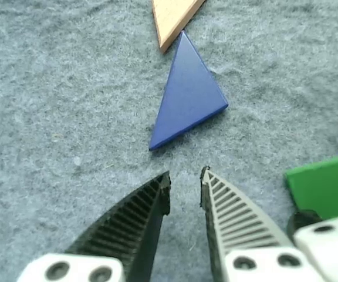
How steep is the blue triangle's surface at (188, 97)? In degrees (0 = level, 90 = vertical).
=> 2 degrees.
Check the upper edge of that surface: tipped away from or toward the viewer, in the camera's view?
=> Away from the viewer.
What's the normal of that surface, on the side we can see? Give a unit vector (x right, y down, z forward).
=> x=-0.13, y=-0.18, z=-0.98
